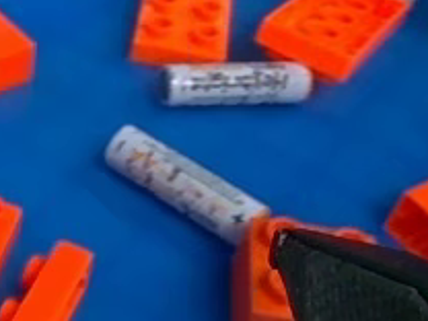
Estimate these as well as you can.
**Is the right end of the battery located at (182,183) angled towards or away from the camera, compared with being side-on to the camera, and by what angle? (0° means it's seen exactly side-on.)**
16° towards the camera

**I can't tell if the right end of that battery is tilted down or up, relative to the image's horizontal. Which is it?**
down

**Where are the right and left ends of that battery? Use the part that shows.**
(255,230) and (111,139)

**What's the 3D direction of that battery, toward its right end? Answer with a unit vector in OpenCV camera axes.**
(0.81, 0.52, -0.26)

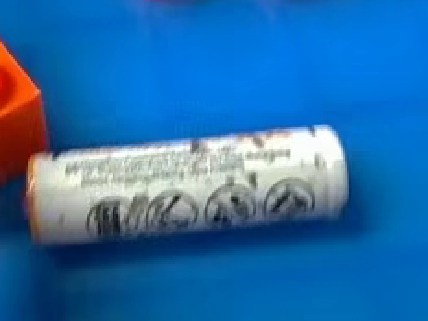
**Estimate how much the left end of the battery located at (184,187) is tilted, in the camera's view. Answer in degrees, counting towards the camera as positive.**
8

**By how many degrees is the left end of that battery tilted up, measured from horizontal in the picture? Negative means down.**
-8

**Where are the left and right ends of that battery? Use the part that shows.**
(26,207) and (346,165)

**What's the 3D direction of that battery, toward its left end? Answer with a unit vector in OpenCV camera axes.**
(-0.98, 0.14, -0.17)

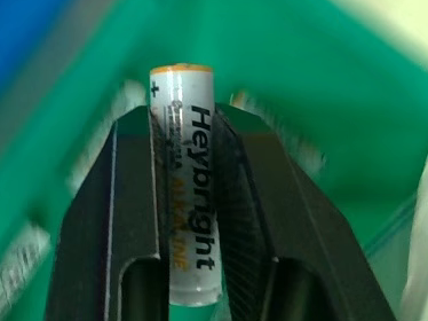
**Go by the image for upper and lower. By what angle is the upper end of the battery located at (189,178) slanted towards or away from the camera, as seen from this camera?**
1° away from the camera

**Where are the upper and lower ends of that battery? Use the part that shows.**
(181,64) and (199,305)

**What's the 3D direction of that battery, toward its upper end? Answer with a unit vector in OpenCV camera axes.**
(-0.07, -1.00, 0.05)

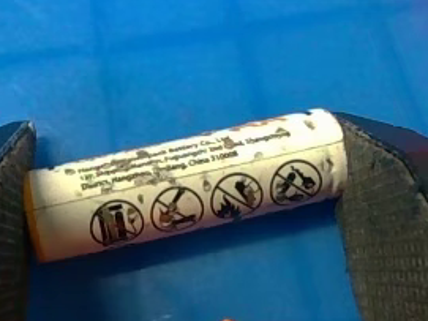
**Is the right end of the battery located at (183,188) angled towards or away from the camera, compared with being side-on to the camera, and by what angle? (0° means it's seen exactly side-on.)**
13° away from the camera

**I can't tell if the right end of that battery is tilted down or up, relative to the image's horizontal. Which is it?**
up

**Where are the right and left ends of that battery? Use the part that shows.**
(346,147) and (29,226)

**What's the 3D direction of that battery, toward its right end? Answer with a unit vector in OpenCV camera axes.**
(0.93, -0.24, 0.26)

